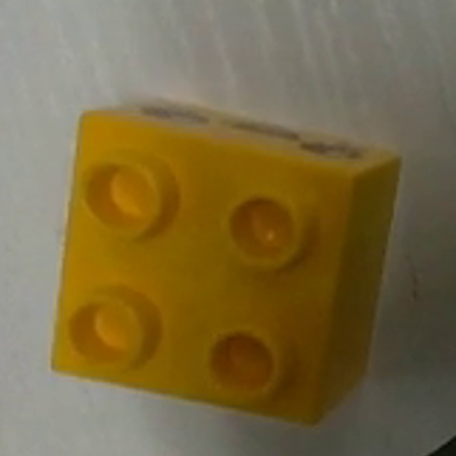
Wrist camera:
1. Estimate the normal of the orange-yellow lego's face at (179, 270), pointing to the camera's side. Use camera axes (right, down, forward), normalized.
(-0.40, 0.15, -0.90)
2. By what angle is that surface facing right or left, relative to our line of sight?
26° left
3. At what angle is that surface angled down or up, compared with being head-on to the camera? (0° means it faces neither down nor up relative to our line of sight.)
12° down
